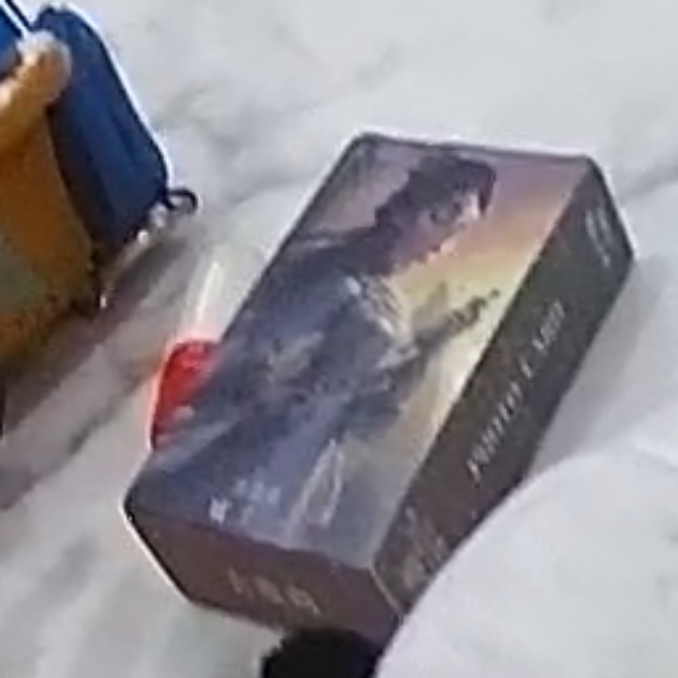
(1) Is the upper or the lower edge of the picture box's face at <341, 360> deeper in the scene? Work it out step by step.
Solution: Normal (right, down, forward): (-0.41, -0.68, -0.61)
Result: Upper.
